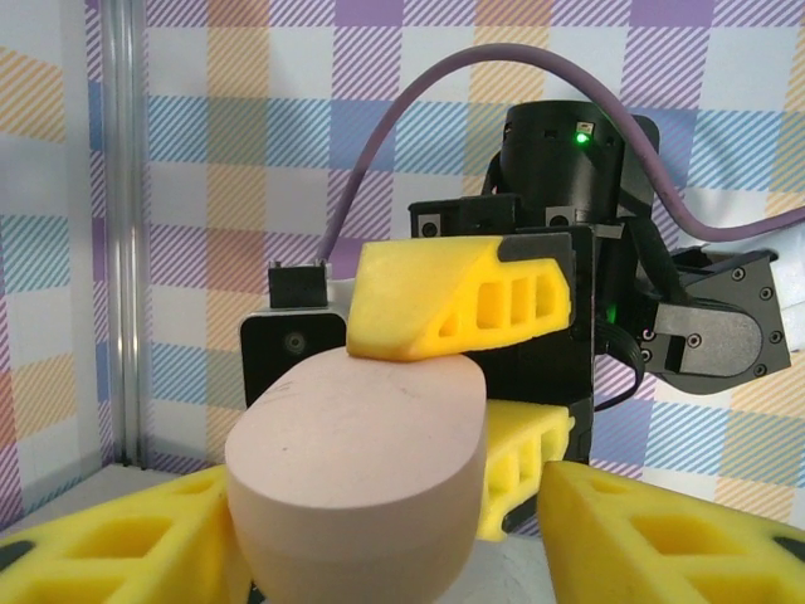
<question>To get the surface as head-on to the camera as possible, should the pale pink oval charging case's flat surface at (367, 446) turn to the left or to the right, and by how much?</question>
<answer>turn it 1 degree left</answer>
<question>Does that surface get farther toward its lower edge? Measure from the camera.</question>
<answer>no</answer>
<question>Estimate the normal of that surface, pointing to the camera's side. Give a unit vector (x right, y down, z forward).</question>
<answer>(0.04, -0.95, -0.31)</answer>
